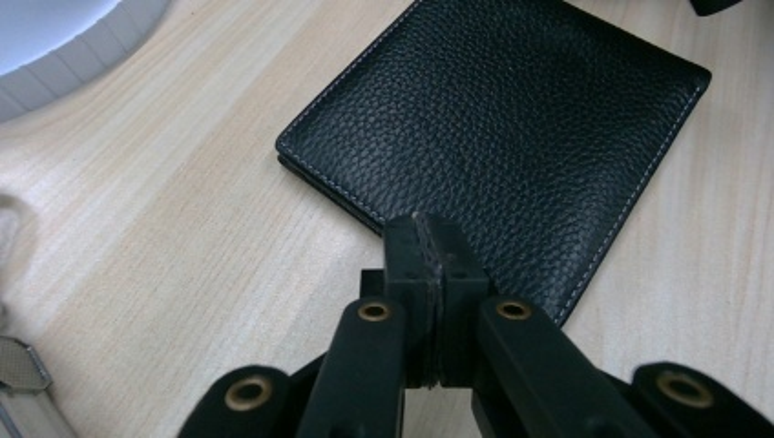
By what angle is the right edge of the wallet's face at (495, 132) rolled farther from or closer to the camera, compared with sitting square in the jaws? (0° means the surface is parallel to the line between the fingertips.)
closer by 1°

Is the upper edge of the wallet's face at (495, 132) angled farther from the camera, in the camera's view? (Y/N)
Y

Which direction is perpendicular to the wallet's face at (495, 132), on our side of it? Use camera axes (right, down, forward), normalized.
(-0.01, -0.37, -0.93)

